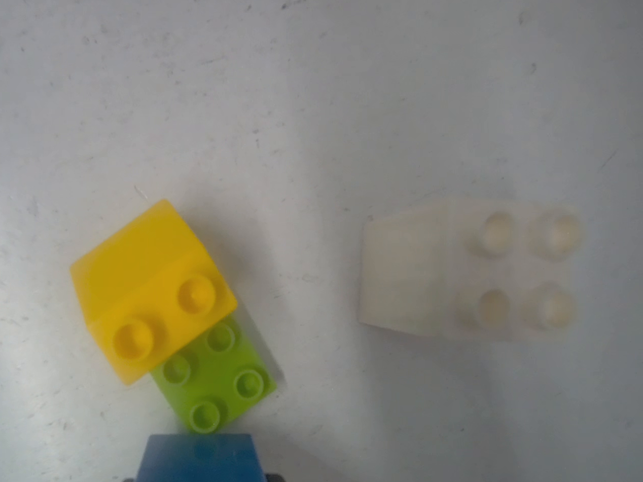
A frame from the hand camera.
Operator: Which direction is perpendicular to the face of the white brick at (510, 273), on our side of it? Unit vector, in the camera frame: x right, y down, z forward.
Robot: x=0.44, y=-0.11, z=-0.89
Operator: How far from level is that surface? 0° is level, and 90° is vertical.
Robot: 4 degrees.
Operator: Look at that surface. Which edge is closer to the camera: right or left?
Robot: Left.
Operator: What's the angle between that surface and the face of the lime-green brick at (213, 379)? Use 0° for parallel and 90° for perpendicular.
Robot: 5 degrees.
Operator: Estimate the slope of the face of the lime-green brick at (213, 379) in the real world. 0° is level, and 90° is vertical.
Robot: 2 degrees.
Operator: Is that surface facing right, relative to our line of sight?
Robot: Yes.
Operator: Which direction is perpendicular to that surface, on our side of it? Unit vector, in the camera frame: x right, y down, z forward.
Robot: x=0.50, y=-0.06, z=-0.87
